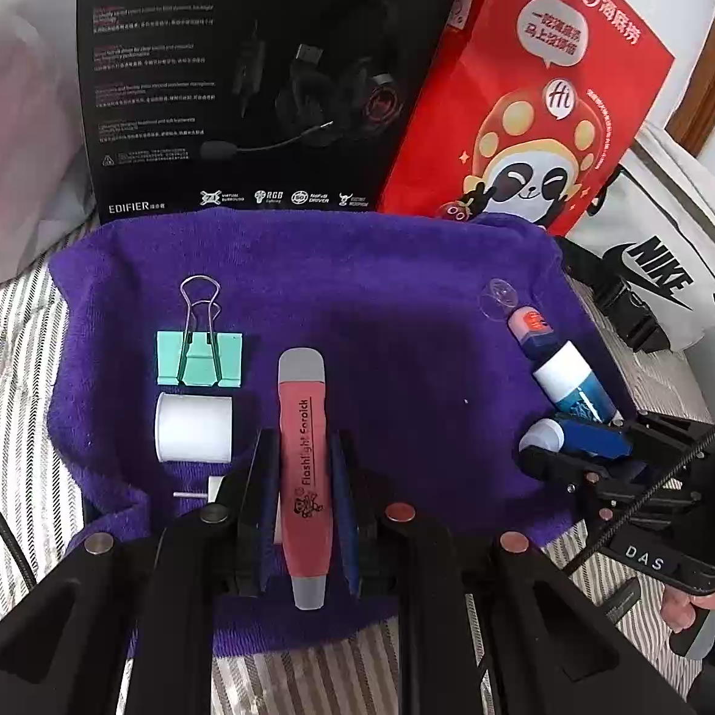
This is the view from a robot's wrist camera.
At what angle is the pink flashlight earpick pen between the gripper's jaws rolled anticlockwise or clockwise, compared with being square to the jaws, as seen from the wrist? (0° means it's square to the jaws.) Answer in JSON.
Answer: {"direction": "anticlockwise", "degrees": 3}
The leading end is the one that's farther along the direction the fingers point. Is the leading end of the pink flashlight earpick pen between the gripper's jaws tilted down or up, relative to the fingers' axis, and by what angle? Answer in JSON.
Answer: {"direction": "up", "degrees": 49}
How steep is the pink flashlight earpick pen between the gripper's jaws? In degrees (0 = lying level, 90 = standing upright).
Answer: 6 degrees
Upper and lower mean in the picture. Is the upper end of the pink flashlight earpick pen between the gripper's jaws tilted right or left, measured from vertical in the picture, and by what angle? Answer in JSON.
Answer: {"direction": "left", "degrees": 3}
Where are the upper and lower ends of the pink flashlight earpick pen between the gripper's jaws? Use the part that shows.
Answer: column 299, row 347 and column 311, row 610
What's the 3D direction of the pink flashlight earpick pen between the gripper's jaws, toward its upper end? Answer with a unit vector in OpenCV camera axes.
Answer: [-0.10, -0.91, 0.39]
